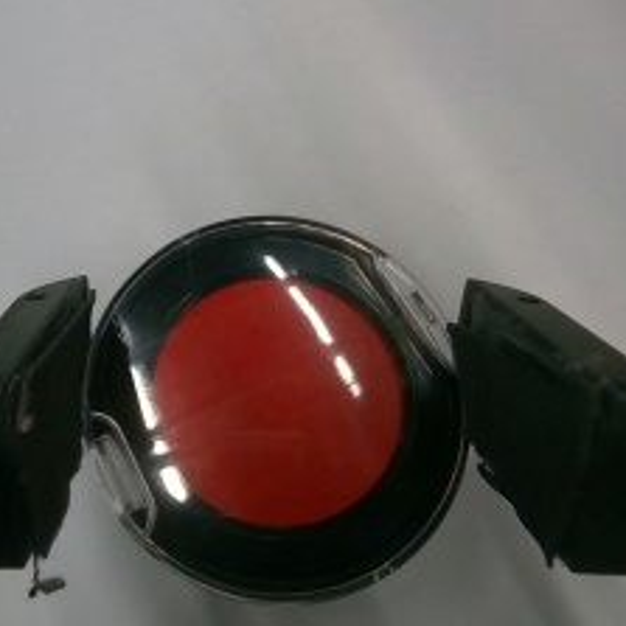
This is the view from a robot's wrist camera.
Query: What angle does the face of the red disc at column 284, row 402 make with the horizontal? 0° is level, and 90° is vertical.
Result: 2°
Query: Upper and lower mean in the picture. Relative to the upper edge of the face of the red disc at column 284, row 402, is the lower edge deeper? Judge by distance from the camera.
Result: no
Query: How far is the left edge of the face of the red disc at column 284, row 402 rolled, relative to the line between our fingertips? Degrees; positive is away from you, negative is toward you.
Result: 0
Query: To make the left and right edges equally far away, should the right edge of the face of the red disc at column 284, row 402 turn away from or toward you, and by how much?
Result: turn it 7° toward me
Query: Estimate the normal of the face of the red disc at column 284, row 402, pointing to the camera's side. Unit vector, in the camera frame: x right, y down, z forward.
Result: [0.16, -0.33, -0.93]
